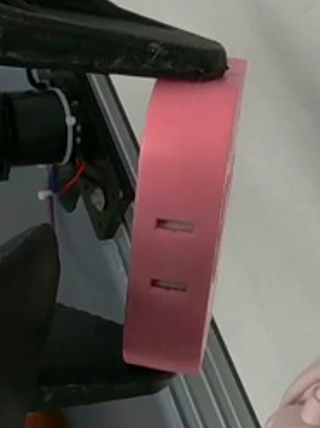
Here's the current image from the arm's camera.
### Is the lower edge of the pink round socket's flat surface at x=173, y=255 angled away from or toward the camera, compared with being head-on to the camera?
away from the camera

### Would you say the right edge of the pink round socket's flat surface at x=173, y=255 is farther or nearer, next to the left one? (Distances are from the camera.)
nearer

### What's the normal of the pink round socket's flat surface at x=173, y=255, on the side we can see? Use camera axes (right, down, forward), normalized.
[-0.20, 0.36, -0.91]

